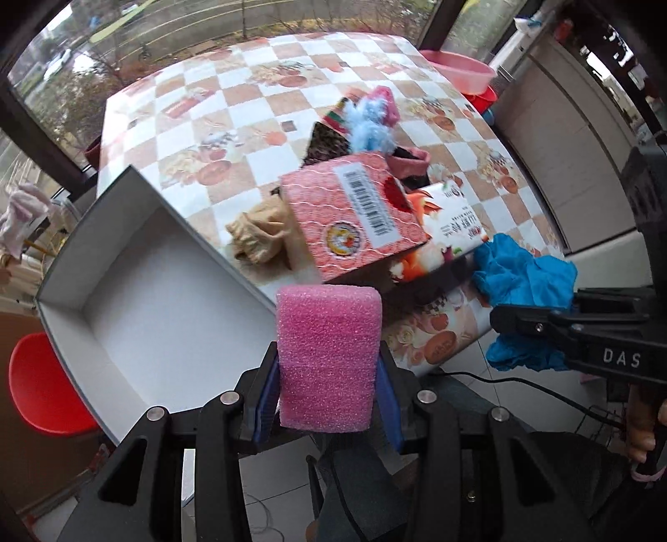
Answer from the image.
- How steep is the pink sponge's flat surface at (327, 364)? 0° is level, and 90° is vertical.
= 18°.
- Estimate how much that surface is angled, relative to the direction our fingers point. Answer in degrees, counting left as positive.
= -1
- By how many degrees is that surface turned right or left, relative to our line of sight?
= Right by 2°.
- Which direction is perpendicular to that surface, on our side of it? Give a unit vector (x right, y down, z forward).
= (0.06, 0.05, -1.00)
